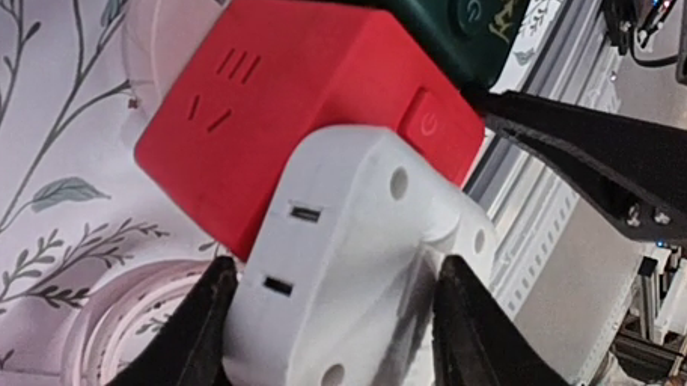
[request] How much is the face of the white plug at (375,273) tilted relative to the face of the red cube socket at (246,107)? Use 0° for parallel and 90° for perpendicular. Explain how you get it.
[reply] Normal (right, down, forward): (0.76, 0.16, -0.63)
Other normal: (-0.57, -0.32, -0.76)
Result: 90°
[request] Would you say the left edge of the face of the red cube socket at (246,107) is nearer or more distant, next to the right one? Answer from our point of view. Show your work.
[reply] Normal (right, down, forward): (-0.57, -0.32, -0.76)
Result: more distant
